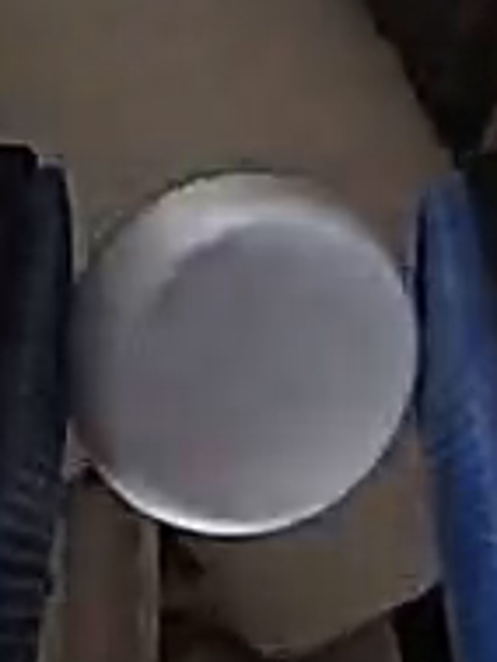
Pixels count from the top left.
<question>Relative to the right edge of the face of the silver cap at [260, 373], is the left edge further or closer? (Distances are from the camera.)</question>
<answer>closer</answer>
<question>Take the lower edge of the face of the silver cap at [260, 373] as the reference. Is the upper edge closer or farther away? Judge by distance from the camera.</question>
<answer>closer</answer>
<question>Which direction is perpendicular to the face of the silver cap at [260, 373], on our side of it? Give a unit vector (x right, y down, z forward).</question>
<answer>[0.23, 0.46, -0.86]</answer>
